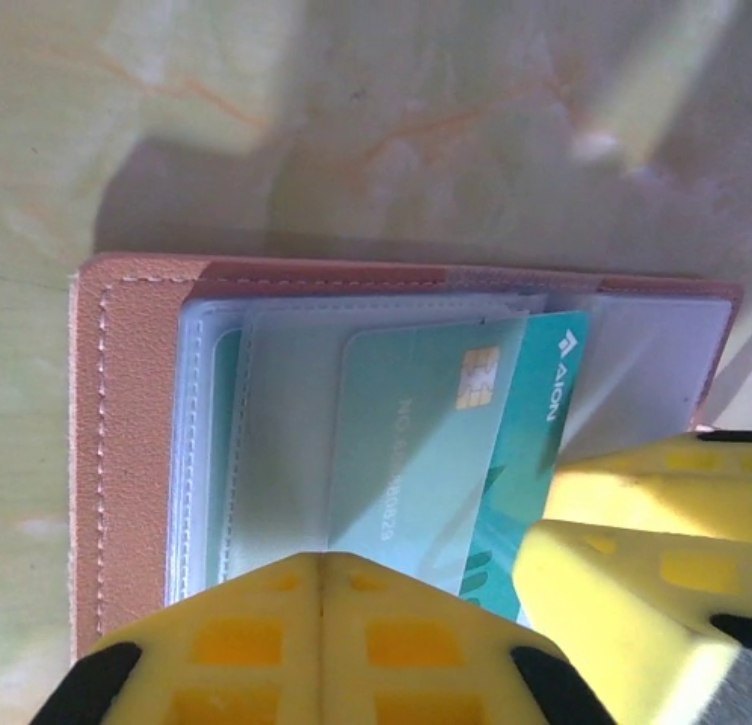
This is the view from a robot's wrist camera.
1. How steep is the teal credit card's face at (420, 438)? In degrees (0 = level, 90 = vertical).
3°.
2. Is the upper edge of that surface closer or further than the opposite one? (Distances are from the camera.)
Closer.
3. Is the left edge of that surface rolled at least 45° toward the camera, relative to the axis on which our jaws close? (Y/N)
N
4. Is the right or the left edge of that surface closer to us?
Left.
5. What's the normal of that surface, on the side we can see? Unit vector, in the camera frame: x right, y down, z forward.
[0.58, 0.28, -0.76]
